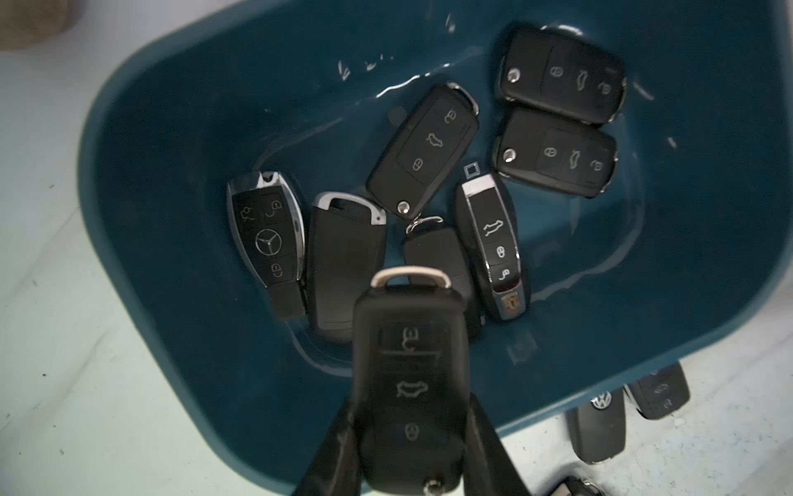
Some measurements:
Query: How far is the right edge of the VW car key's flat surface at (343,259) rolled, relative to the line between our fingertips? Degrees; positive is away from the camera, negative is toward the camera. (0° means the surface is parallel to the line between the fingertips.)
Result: 4
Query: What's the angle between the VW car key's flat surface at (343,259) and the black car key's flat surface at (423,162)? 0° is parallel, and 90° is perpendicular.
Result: 5°
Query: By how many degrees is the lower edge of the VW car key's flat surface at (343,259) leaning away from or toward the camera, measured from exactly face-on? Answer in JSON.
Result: {"direction": "away", "degrees": 6}
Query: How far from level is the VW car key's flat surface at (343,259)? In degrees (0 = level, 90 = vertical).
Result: 8°
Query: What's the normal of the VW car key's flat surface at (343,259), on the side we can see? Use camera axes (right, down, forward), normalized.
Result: x=0.05, y=0.06, z=-1.00
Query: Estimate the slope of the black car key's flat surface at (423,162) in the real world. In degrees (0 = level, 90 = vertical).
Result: 3°
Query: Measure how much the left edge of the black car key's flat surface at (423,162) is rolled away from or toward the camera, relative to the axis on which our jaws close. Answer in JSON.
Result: {"direction": "toward", "degrees": 4}
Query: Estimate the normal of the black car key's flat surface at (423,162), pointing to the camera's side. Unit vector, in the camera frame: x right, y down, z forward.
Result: x=0.05, y=0.14, z=-0.99
